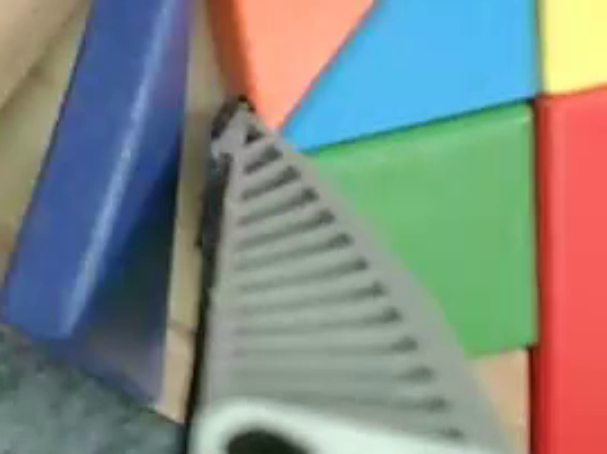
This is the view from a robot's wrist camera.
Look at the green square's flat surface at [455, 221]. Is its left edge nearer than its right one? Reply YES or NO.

YES

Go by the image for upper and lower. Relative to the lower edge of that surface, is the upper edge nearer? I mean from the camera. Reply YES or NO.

YES

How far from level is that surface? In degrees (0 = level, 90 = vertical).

2°

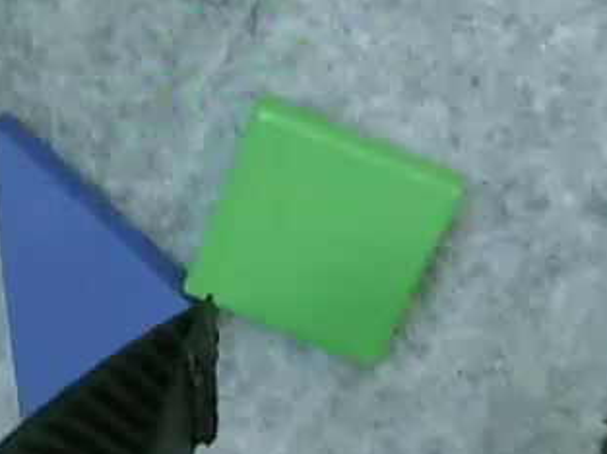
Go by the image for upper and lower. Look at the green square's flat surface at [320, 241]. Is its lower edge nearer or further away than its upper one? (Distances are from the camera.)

further away

